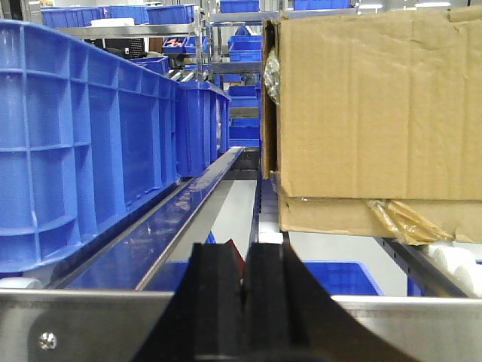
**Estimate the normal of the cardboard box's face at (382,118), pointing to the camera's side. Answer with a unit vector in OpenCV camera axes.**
[-0.18, 0.15, -0.97]

